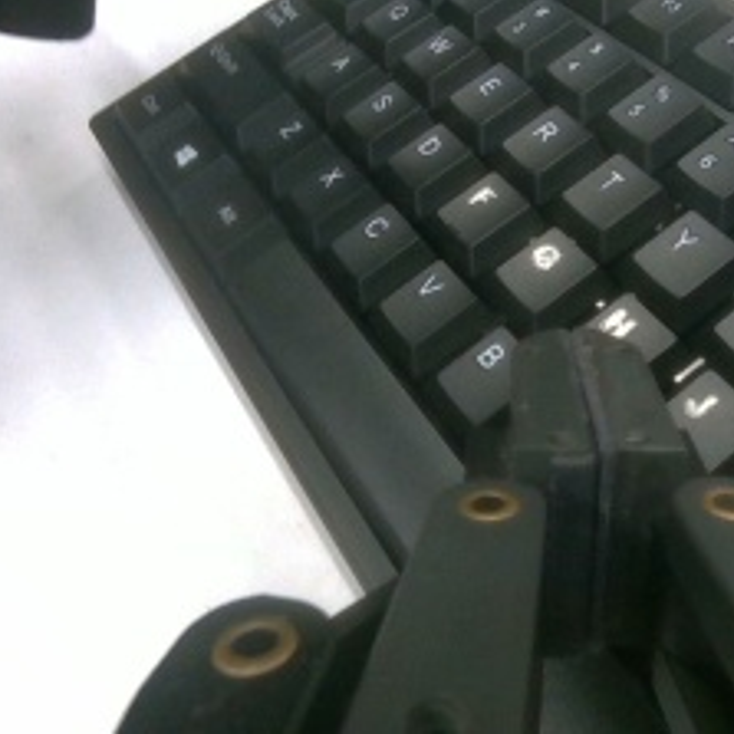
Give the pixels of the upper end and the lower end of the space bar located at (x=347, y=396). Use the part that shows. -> (x=250, y=257) and (x=441, y=532)
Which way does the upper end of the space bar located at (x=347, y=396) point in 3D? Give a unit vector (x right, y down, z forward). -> x=-0.48, y=-0.67, z=0.57
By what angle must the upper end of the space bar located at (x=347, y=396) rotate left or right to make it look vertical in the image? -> Turn it 35° right.
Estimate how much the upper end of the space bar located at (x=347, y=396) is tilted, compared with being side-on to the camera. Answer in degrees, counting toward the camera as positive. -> -35
